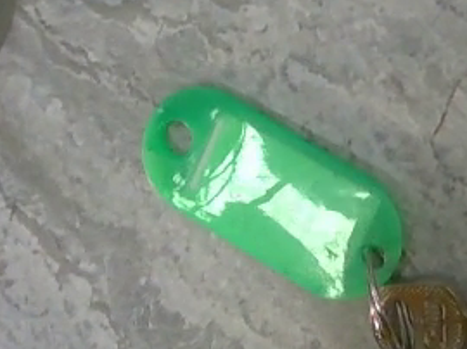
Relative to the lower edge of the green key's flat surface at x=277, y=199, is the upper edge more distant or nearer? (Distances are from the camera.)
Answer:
Nearer
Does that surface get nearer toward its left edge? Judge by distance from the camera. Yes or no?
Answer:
No
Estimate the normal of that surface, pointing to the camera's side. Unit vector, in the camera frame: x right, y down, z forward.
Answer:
x=-0.49, y=0.14, z=-0.86
